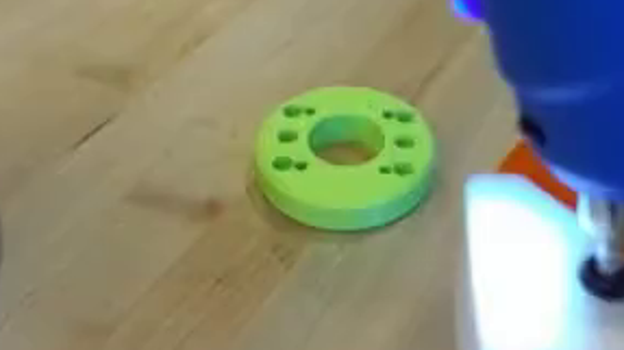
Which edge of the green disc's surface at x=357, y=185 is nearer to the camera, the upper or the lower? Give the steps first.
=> Normal (right, down, forward): [-0.02, -0.70, -0.72]
Result: lower
